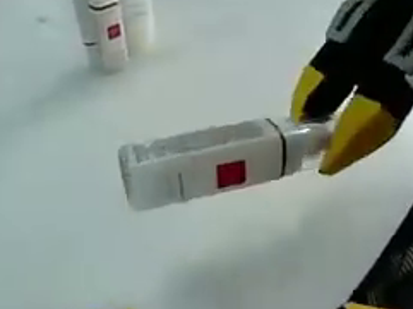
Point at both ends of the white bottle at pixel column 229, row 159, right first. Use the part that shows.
column 334, row 137 and column 123, row 181
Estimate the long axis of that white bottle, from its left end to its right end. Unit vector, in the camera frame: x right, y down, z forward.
x=0.96, y=-0.19, z=0.20
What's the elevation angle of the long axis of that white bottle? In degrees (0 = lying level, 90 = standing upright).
3 deg
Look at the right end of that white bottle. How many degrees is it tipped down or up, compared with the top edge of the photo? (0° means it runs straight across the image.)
12 deg up
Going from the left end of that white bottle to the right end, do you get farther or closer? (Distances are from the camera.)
Farther
